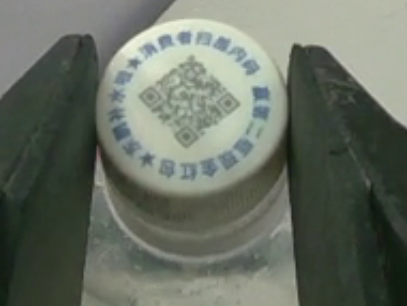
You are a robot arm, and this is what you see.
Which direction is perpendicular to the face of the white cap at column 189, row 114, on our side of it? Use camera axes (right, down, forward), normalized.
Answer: [-0.03, -0.37, -0.93]
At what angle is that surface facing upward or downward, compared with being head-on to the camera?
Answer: 24 deg upward
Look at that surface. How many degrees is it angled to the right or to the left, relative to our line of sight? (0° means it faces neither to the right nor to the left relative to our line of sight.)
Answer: 2 deg to the left
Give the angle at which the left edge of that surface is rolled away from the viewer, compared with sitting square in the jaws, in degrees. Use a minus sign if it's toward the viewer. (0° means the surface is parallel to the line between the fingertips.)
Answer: 1
